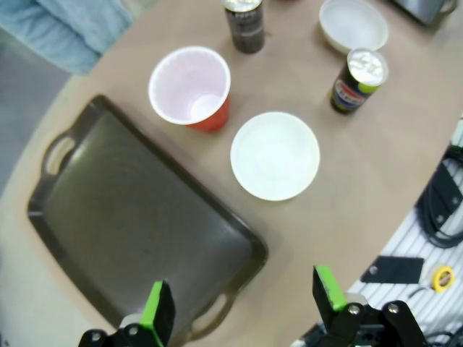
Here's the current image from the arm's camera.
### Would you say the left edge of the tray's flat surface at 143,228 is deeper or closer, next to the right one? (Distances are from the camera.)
Deeper.

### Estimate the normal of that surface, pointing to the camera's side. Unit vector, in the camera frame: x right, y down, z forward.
x=-0.13, y=-0.09, z=-0.99

